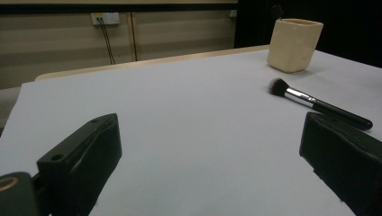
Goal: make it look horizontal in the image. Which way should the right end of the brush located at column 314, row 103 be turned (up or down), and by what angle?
turn it up by 23°
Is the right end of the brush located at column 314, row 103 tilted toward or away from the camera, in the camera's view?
toward
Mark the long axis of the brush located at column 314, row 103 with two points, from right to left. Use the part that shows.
column 371, row 127 and column 269, row 83
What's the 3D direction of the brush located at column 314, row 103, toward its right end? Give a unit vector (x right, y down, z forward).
[0.65, 0.45, -0.60]
